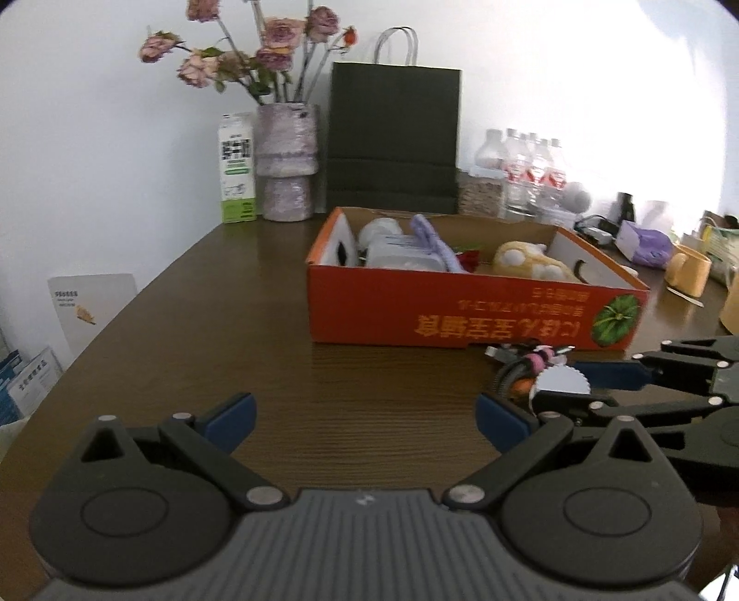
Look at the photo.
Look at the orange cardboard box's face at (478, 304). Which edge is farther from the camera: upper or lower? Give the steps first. Normal (right, down, forward): [-0.03, 0.49, -0.87]
Result: The lower edge
